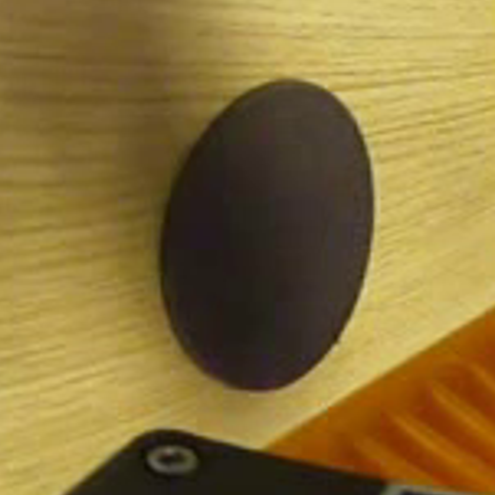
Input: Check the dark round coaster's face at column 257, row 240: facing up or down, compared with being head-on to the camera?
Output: down
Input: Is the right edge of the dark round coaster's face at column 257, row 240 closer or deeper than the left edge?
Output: deeper
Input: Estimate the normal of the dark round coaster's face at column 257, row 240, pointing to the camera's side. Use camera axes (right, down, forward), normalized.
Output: [0.76, 0.22, -0.61]
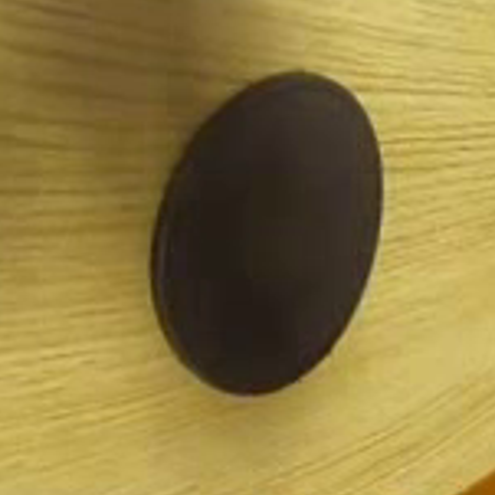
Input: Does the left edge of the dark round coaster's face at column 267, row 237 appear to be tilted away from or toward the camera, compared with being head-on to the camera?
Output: toward the camera
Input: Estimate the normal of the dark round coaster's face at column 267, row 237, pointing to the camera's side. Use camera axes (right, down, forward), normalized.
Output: [0.73, 0.28, -0.62]
